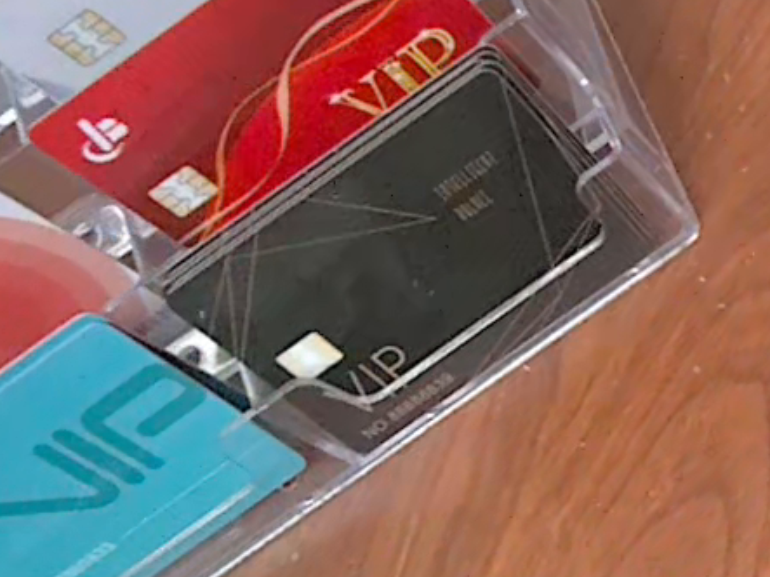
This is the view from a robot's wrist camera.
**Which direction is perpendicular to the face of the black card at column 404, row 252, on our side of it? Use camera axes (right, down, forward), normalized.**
x=-0.07, y=0.51, z=-0.86

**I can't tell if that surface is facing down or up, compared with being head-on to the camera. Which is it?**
Down

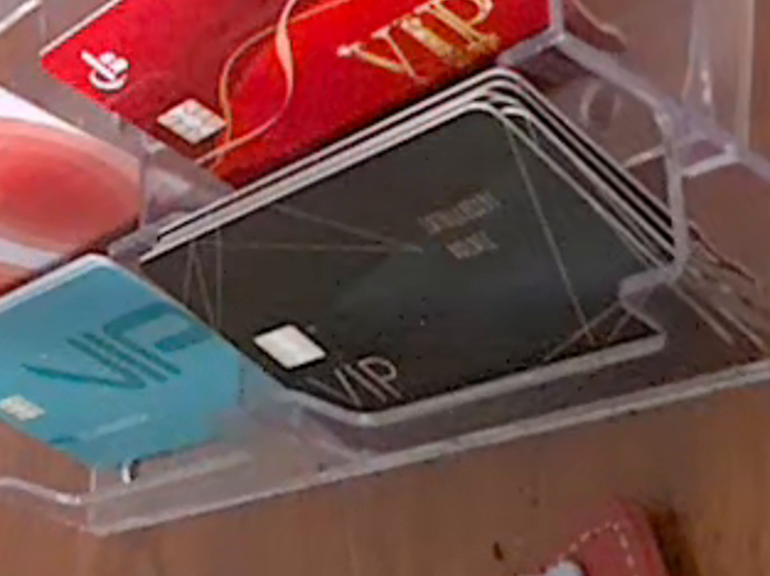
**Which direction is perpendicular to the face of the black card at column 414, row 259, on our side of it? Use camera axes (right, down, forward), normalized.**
x=-0.29, y=0.80, z=-0.52

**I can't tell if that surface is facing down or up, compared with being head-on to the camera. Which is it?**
Down

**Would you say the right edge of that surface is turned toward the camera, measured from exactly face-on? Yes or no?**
Yes

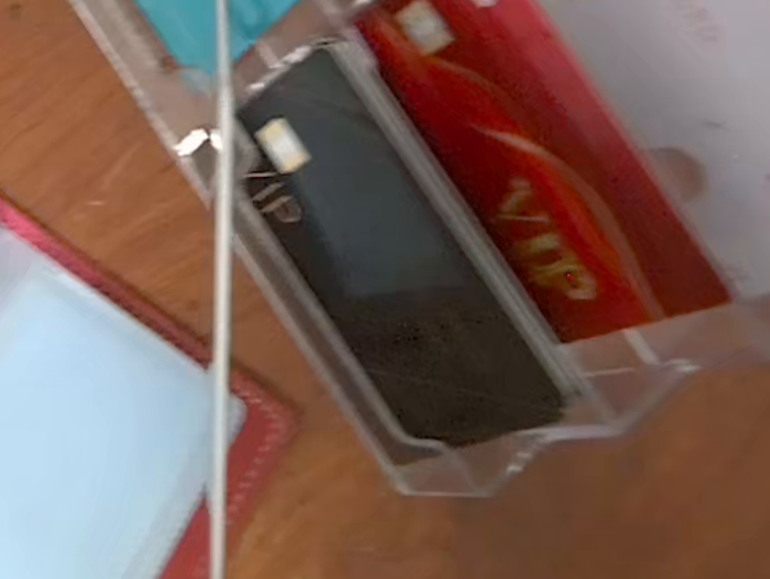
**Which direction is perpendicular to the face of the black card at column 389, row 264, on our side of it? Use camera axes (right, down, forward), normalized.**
x=-0.50, y=0.52, z=-0.69

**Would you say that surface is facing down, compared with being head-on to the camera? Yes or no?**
Yes

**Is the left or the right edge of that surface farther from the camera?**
The left edge

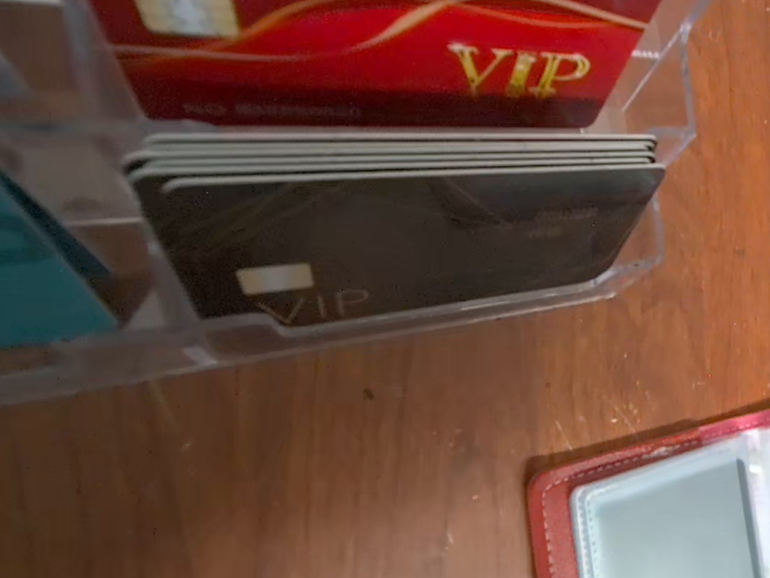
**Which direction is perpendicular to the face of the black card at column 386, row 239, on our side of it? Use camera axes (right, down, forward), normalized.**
x=0.17, y=0.84, z=-0.51

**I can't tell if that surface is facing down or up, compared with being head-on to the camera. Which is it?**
Down

